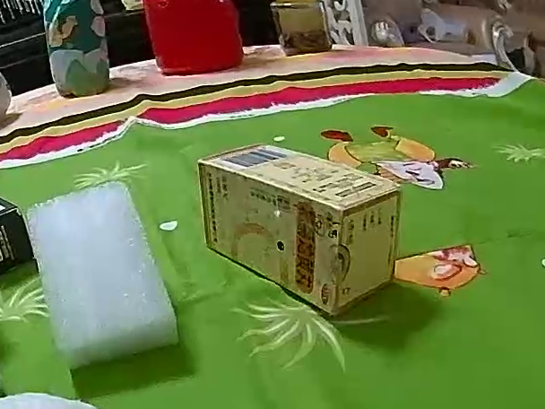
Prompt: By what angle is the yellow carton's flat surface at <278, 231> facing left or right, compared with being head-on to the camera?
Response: 47° left

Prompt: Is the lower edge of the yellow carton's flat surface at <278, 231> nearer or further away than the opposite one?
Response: further away

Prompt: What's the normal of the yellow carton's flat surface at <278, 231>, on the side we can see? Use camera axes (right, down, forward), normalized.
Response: (-0.71, 0.24, -0.66)

